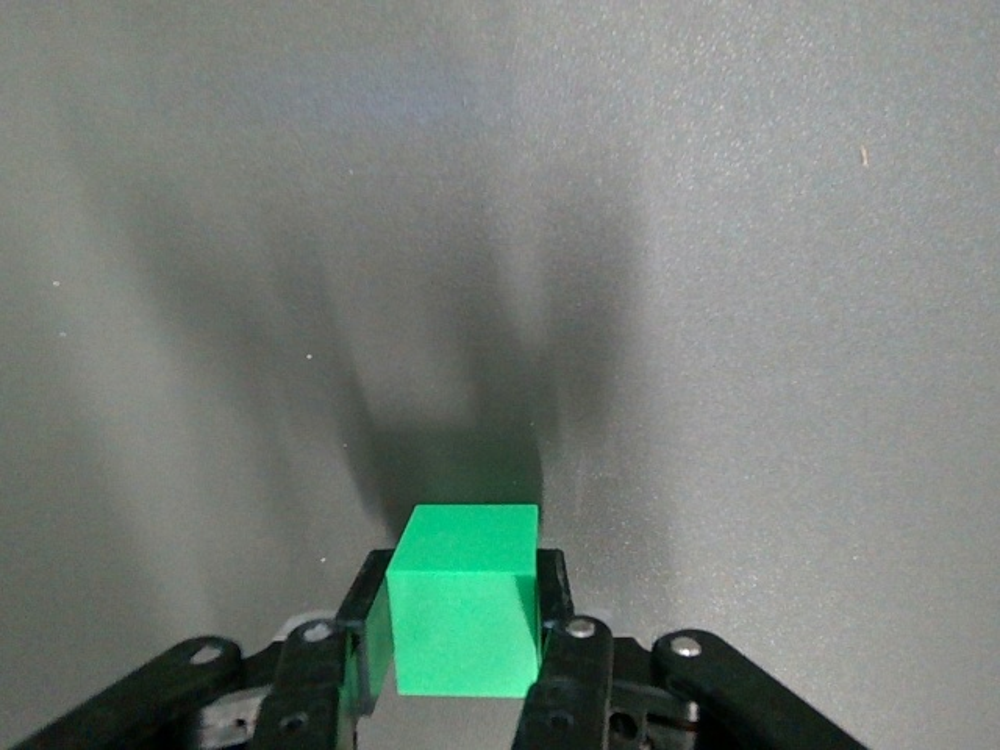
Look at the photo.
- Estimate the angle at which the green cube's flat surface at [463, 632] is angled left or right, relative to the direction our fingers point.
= 4° left
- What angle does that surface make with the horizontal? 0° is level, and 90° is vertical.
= 6°
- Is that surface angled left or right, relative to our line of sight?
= left
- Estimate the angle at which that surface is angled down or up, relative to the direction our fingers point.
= 4° down
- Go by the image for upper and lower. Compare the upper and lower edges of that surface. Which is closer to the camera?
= upper
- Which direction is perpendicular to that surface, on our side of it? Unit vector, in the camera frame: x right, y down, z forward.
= (-0.08, 0.15, -0.99)
